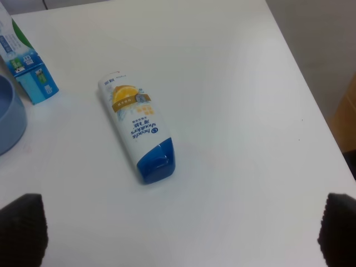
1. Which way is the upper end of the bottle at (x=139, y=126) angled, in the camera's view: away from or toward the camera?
Away
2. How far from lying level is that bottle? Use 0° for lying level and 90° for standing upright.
1 degree
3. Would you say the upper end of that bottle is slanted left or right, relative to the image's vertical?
Left
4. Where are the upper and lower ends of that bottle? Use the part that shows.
(x=114, y=72) and (x=164, y=178)
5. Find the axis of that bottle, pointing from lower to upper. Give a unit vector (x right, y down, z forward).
x=-0.41, y=-0.75, z=0.52
